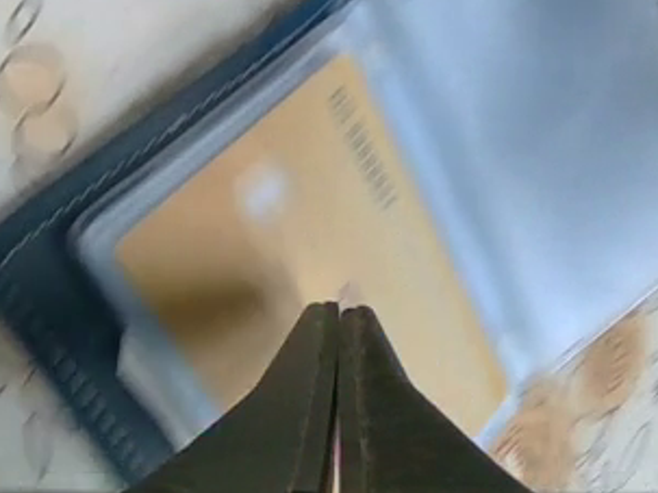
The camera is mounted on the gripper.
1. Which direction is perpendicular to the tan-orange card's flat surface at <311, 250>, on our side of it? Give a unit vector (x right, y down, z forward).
[0.61, 0.16, -0.78]
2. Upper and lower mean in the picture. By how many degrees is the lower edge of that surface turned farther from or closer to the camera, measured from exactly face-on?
Farther from the camera by 12 degrees.
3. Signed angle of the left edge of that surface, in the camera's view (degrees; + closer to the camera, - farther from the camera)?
37
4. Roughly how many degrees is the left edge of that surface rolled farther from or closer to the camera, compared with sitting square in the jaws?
Closer to the camera by 39 degrees.
